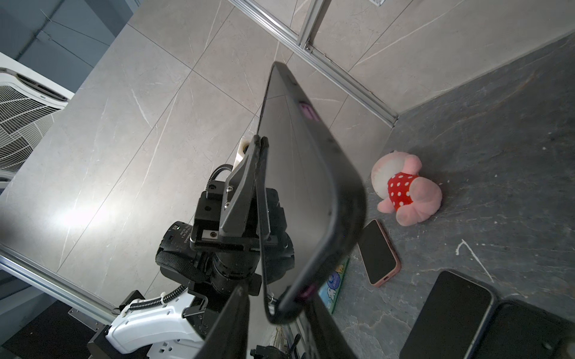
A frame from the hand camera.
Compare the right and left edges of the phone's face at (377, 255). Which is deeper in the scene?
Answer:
left
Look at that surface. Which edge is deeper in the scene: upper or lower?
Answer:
upper
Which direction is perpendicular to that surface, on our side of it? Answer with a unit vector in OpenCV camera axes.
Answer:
[-0.83, -0.53, -0.16]
